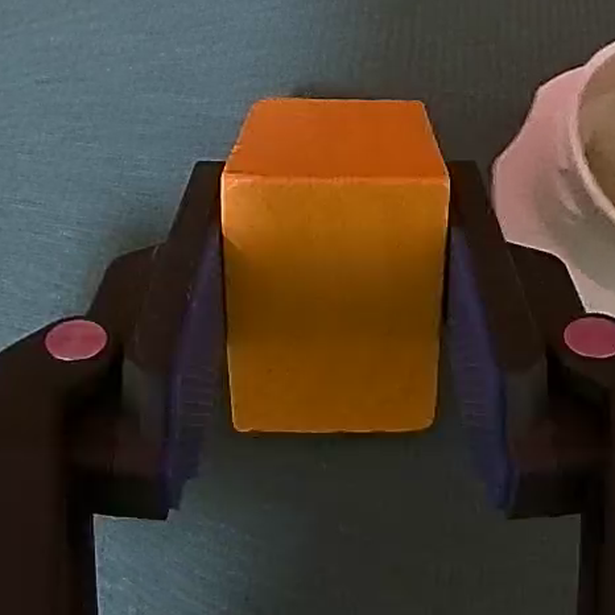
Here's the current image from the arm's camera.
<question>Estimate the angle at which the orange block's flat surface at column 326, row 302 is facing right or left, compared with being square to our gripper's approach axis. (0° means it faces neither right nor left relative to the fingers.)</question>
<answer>5 degrees left.</answer>
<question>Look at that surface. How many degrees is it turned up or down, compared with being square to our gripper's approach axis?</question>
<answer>14 degrees up.</answer>
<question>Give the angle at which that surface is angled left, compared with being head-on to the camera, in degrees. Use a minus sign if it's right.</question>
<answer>6</answer>
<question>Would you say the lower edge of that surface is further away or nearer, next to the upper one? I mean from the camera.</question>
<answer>Further away.</answer>
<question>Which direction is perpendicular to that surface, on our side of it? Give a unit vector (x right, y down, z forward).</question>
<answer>[-0.12, 0.42, -0.90]</answer>
